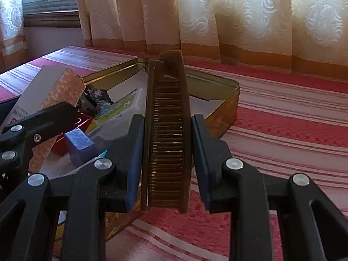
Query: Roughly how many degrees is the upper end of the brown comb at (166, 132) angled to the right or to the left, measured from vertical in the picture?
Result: To the right by 1 degree.
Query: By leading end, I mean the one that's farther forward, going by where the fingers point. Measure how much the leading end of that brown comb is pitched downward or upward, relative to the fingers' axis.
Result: Upward by 36 degrees.
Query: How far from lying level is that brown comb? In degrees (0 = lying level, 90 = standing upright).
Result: 30 degrees.
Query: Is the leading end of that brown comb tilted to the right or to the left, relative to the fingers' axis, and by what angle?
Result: To the right by 1 degree.
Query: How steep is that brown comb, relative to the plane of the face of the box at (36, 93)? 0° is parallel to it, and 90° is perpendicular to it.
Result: 5 degrees.
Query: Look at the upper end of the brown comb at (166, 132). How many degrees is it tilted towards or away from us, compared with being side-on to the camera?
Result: Away from us by 24 degrees.
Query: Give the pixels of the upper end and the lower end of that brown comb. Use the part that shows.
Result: (167, 50) and (166, 212)
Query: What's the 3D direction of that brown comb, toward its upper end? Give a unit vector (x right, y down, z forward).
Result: x=-0.01, y=-0.93, z=0.37
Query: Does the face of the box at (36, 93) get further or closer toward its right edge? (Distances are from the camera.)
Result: Closer.
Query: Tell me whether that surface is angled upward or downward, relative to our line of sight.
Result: Upward.
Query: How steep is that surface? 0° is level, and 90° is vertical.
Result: 31 degrees.
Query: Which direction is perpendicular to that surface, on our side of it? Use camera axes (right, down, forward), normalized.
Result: x=-0.34, y=-0.42, z=-0.84
